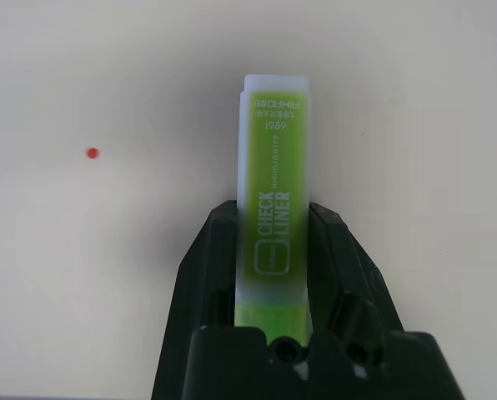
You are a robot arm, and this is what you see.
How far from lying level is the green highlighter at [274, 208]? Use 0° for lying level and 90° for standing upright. 1°
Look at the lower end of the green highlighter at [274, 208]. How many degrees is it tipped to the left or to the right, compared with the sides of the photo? to the left by 2°
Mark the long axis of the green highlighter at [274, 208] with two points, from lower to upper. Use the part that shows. [268, 342] and [280, 75]
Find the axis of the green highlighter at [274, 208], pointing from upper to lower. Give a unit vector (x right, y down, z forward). x=-0.04, y=1.00, z=-0.01
